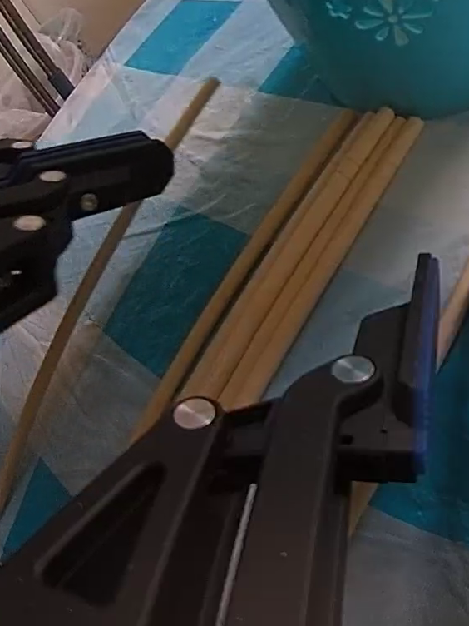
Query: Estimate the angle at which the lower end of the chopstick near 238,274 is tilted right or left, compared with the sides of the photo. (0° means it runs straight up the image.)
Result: Left by 33 degrees.
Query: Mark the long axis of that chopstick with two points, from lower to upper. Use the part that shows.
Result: 137,440 and 352,111
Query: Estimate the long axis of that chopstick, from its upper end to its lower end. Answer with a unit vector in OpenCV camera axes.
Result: [-0.55, 0.83, -0.03]
